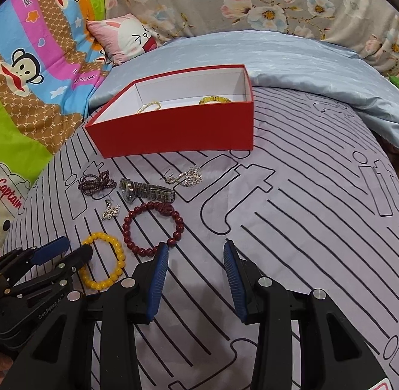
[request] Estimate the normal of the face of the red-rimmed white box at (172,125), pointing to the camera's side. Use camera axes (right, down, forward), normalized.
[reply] x=-0.14, y=0.82, z=-0.55
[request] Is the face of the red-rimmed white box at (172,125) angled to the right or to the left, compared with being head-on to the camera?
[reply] Left
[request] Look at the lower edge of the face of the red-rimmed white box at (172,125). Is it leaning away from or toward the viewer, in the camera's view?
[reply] Away
